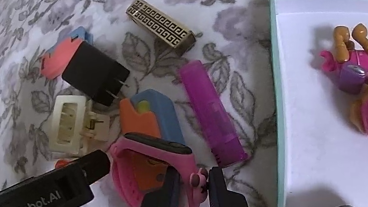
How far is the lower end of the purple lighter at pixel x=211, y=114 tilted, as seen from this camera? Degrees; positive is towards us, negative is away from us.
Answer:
21
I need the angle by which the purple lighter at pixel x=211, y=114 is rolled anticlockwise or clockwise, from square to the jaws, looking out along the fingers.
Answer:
26° anticlockwise.
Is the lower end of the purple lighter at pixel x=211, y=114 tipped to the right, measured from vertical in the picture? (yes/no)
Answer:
Yes.
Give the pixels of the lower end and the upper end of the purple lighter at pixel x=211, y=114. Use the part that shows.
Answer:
x=233, y=165 and x=187, y=62
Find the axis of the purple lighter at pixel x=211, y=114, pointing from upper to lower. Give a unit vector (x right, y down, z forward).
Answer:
[0.34, 0.84, -0.42]
